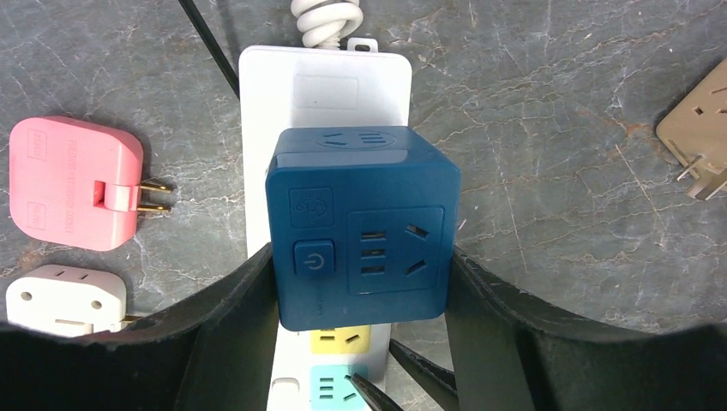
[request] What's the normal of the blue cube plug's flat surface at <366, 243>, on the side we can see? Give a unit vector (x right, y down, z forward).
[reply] (0.12, 0.35, -0.93)
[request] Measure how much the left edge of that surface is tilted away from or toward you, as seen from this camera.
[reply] 8 degrees toward
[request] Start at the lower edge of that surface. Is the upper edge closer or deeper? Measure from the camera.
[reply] Closer
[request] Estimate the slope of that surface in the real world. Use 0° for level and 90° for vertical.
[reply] 5 degrees
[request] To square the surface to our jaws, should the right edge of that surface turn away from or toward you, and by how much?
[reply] Turn it 8 degrees toward me
